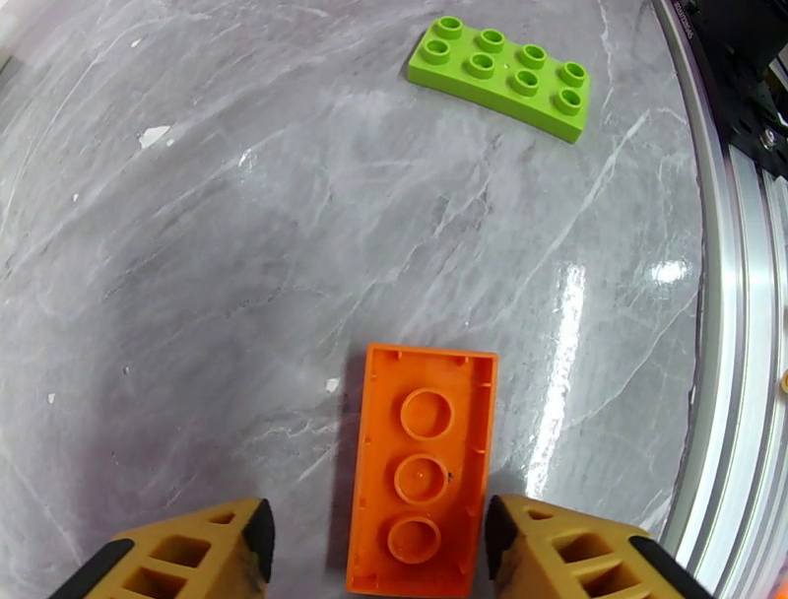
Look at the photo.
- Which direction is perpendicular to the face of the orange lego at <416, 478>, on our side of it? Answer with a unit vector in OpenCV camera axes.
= (-0.01, -0.24, -0.97)
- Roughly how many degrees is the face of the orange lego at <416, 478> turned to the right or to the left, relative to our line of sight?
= 3 degrees right
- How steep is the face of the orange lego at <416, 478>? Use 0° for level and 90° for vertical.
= 2 degrees
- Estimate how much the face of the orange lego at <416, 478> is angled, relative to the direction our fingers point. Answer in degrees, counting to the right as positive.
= -3
